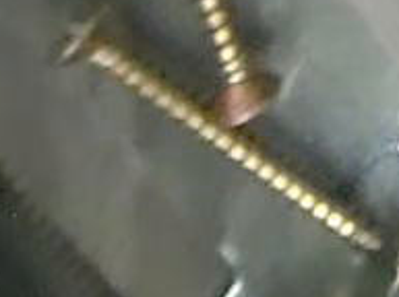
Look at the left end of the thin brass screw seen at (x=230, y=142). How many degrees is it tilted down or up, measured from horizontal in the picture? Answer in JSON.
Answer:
{"direction": "up", "degrees": 36}
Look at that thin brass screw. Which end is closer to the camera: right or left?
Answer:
Left
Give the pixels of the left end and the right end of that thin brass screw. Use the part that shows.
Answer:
(x=71, y=28) and (x=384, y=252)
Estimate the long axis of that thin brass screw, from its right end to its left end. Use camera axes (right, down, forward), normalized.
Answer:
(-0.79, -0.58, -0.19)
